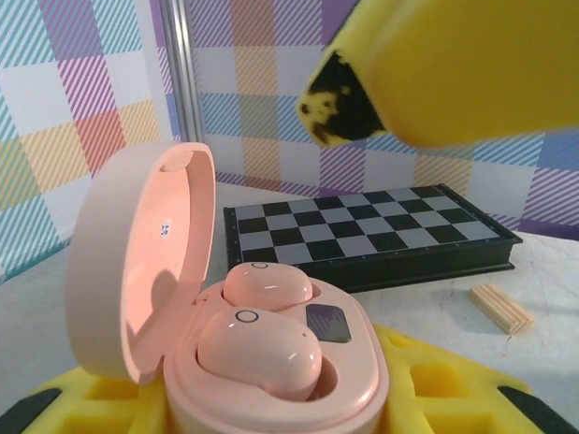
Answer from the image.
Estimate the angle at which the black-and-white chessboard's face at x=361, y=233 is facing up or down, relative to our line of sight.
up by 59°
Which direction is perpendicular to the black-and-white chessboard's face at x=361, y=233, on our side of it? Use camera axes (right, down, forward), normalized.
x=-0.03, y=-0.87, z=-0.48
